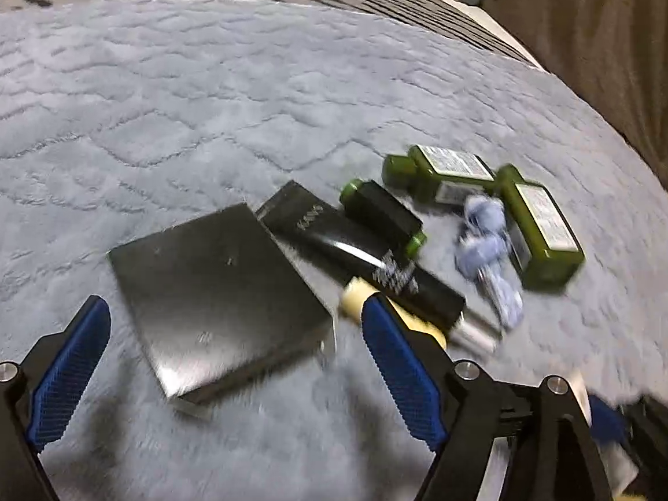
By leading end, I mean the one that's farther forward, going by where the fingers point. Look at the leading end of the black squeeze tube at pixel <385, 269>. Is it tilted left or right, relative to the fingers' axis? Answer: Left.
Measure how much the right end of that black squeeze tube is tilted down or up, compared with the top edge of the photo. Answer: Down by 33°.
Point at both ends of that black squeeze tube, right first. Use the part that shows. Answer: <497, 345> and <268, 194>
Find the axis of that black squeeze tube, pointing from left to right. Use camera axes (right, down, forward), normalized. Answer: (0.82, 0.54, -0.19)
